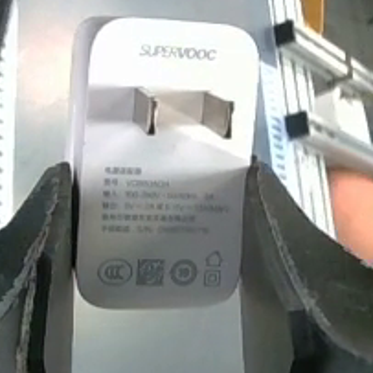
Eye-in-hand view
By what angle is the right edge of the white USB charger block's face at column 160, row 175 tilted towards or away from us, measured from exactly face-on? Away from us by 7°.
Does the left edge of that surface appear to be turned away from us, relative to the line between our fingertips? No.
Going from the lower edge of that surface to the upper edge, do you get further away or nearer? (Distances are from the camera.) Nearer.
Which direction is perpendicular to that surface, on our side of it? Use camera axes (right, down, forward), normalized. [0.16, 0.21, -0.96]
